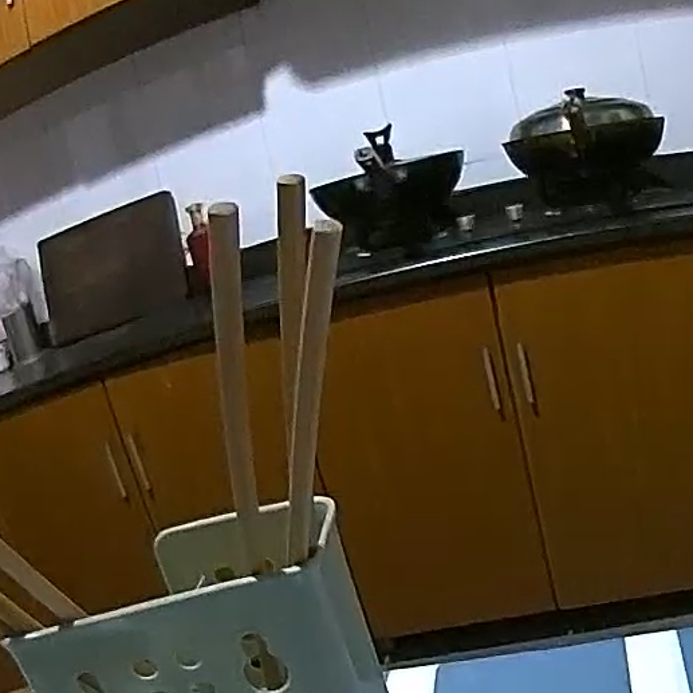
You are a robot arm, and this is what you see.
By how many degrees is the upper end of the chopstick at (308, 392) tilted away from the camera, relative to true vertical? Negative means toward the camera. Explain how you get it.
Ends: upper (327, 220); lower (297, 565)
Axis, lower to upper (right, down, forward): (0.09, -0.84, -0.53)
Up: (-0.25, -0.96, -0.15)
Result: -26
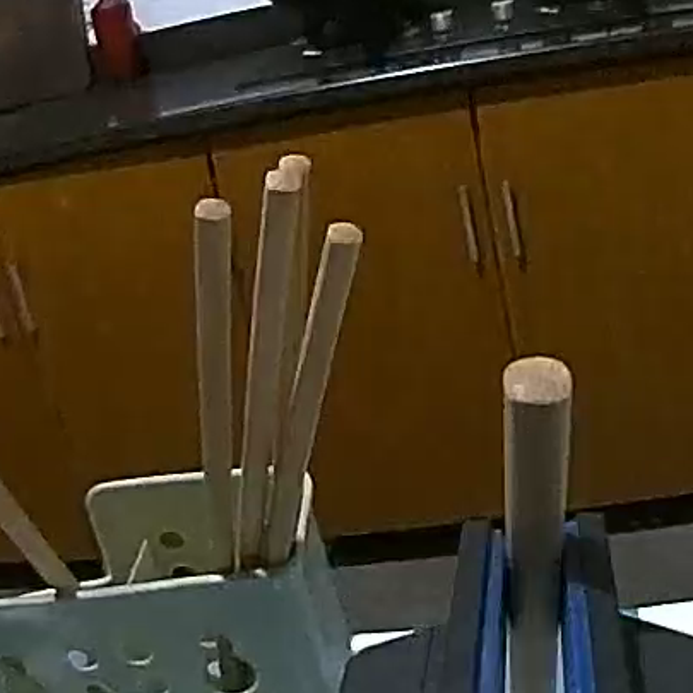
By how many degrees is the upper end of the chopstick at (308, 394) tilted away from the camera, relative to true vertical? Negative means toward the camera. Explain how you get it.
Ends: upper (348, 222); lower (271, 566)
Axis, lower to upper (right, down, forward): (0.18, -0.70, -0.69)
Up: (-0.20, -0.92, -0.34)
Result: -28
